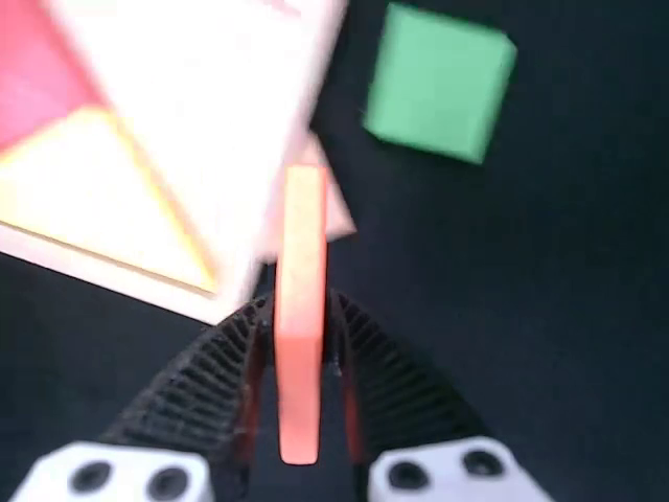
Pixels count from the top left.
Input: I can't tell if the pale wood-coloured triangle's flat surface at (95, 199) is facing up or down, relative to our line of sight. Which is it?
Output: down
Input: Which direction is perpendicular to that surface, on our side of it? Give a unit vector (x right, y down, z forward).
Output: x=0.03, y=0.34, z=-0.94
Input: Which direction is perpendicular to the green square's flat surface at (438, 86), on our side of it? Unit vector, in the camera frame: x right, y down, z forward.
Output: x=-0.01, y=0.36, z=-0.93
